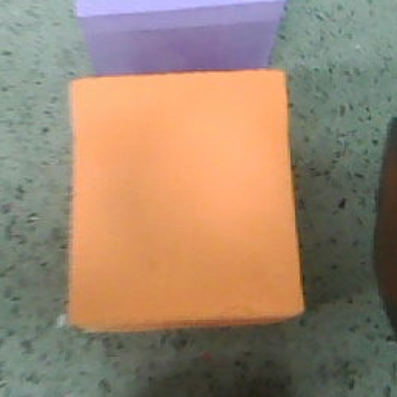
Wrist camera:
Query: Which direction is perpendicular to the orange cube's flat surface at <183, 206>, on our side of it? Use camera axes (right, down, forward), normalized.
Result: [0.00, -0.19, -0.98]
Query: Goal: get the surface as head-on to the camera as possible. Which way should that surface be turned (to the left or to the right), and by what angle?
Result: turn it 1 deg to the right
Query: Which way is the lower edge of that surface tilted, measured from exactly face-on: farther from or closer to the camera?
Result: closer to the camera
